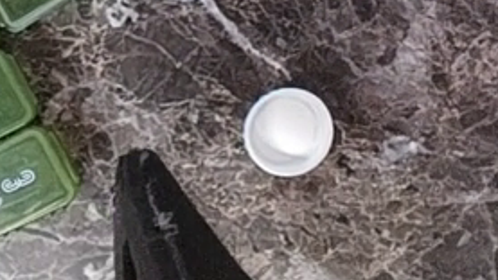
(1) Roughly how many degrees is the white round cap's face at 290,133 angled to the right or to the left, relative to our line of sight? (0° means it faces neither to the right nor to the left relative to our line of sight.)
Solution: 5° right
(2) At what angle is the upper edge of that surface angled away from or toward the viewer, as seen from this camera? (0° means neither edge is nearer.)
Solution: 5° toward
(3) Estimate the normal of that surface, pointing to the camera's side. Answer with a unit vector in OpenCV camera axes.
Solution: x=0.02, y=0.09, z=-1.00
